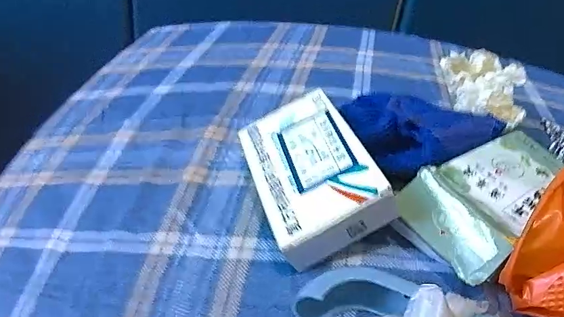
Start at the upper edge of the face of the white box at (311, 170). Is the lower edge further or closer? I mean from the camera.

closer

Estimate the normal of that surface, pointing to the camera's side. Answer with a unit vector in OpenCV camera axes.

x=-0.40, y=-0.67, z=-0.62

